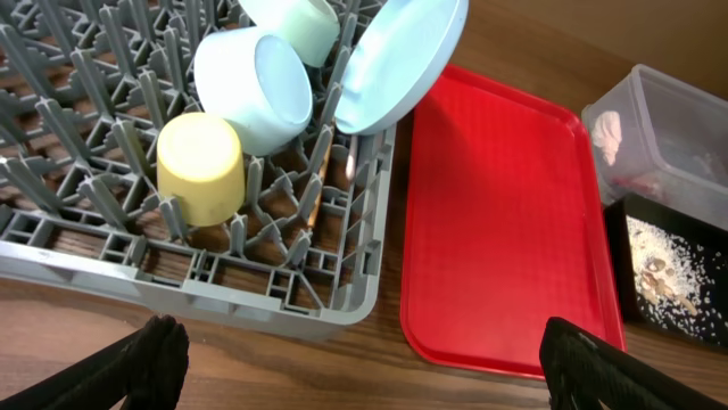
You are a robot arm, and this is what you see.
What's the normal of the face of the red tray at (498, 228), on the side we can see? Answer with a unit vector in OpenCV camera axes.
[0.30, -0.38, -0.87]
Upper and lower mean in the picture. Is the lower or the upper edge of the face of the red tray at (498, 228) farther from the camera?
the upper edge
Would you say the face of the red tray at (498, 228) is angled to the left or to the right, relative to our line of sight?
to the right
